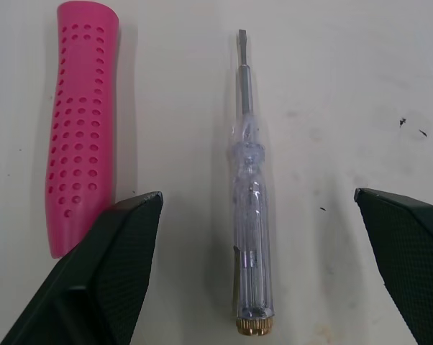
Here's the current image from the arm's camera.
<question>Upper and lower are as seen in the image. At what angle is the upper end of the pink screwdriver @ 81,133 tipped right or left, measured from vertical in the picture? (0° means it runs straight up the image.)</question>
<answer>5 deg right.</answer>
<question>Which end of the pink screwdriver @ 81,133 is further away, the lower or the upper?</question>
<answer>The upper end.</answer>
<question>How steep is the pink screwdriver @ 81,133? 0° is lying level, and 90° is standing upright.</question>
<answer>2 deg.</answer>
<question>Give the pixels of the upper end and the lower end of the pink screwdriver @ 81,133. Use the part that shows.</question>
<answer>93,2 and 71,256</answer>
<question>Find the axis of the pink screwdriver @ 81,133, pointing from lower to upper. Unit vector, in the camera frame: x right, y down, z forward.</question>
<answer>[-0.09, -0.93, 0.35]</answer>
